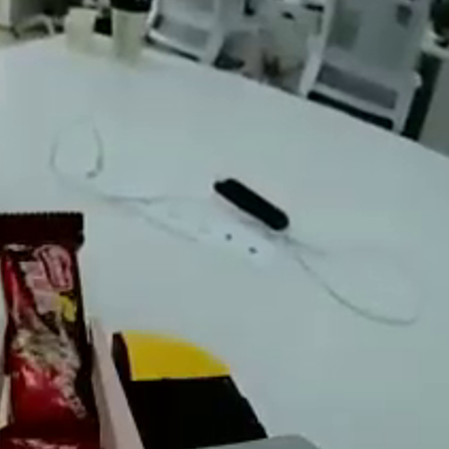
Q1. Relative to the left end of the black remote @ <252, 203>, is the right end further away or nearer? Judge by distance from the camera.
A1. nearer

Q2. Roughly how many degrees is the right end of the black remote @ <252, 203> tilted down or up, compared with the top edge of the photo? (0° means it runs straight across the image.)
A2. down by 35°

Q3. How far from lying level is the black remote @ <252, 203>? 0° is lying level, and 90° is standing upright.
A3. 0°

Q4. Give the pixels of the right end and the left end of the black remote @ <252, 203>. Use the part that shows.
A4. <287, 228> and <216, 179>

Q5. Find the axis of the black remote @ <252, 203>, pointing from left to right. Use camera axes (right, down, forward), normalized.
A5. (0.73, 0.54, -0.41)

